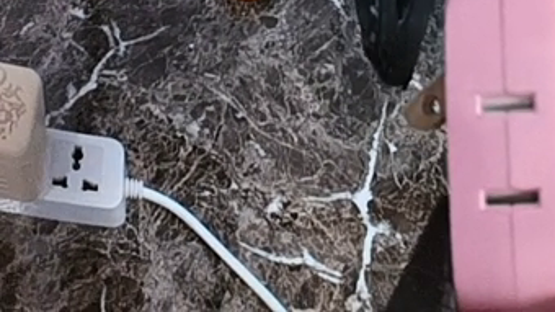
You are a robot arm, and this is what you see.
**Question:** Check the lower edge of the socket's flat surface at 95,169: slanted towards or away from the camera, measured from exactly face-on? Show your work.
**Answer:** Normal (right, down, forward): (0.18, -0.47, -0.86)
Result: towards

